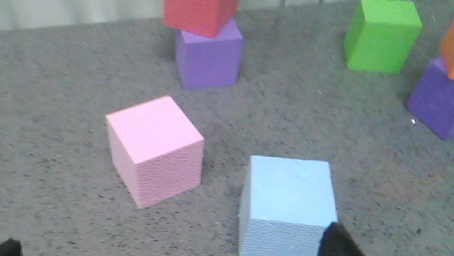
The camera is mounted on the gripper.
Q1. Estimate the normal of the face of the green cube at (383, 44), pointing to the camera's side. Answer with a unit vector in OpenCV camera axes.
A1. [-0.11, 0.67, -0.74]

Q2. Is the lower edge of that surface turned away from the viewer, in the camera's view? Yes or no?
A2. Yes

